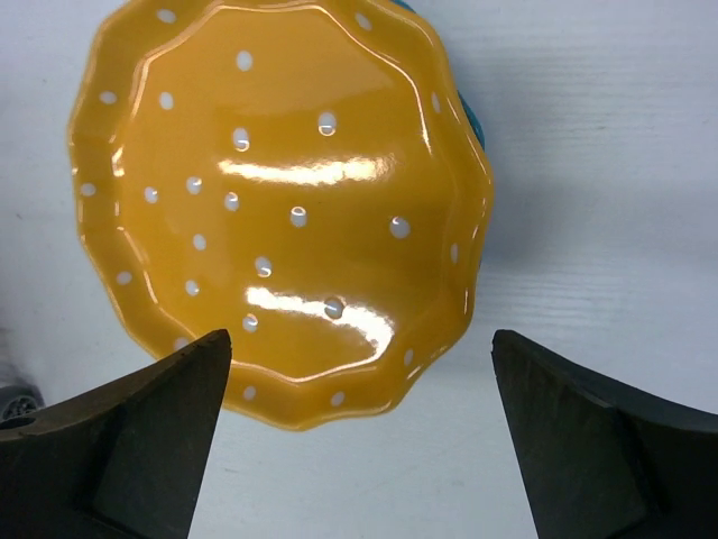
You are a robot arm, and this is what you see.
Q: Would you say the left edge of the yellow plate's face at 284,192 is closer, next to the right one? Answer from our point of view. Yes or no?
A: No.
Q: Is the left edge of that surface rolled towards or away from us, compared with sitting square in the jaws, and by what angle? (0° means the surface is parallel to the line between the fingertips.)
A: 18 deg away from us.
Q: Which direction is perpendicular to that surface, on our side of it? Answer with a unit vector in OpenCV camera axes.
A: x=-0.32, y=0.26, z=-0.91
